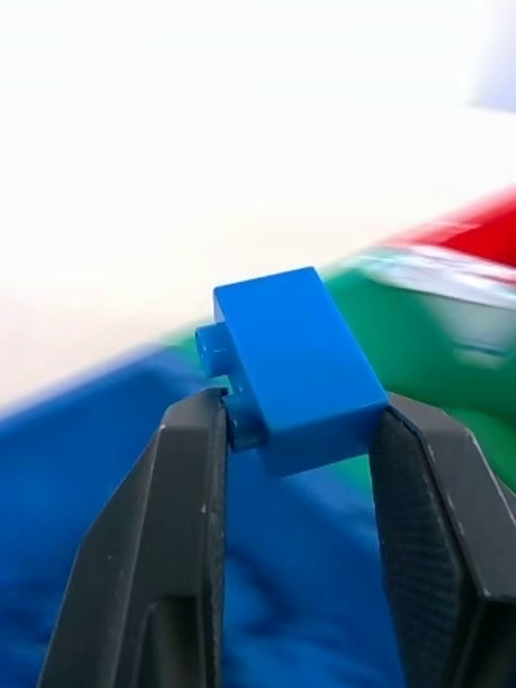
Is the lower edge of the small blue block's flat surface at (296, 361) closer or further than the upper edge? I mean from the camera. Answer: Closer.
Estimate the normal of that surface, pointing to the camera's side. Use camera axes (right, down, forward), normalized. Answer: [-0.06, -0.67, -0.74]
